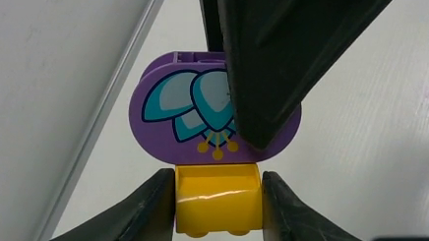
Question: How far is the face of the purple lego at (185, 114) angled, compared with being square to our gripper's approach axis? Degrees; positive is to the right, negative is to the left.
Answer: 7

